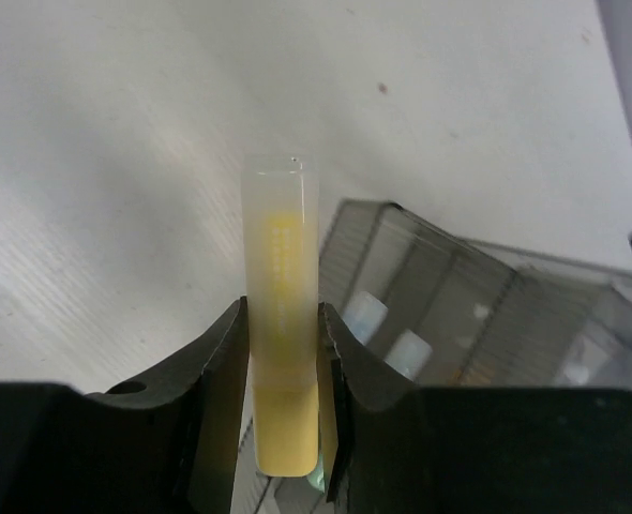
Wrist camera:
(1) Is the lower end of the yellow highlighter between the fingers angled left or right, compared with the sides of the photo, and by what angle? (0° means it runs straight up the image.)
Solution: 3 degrees right
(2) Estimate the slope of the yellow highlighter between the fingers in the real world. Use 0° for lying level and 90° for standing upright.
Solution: 9 degrees
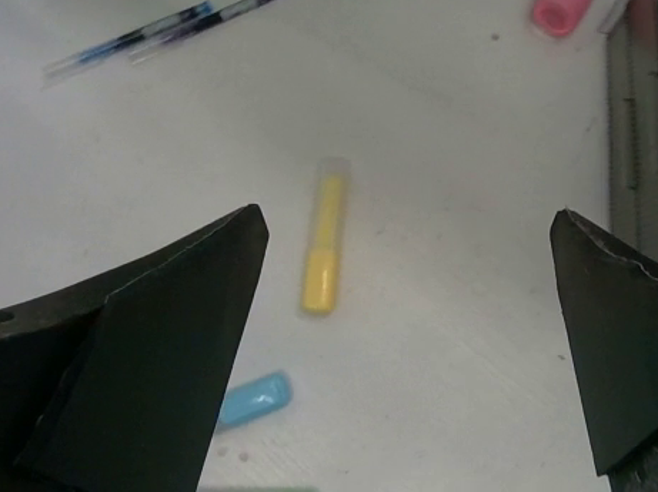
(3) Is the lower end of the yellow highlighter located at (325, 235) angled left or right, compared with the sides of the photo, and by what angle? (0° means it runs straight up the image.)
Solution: 7 degrees left
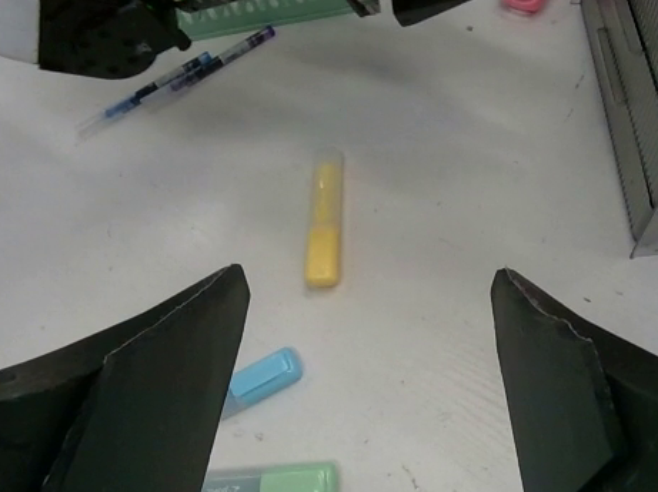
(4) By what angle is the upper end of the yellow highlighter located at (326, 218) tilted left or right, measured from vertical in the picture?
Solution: 4 degrees right
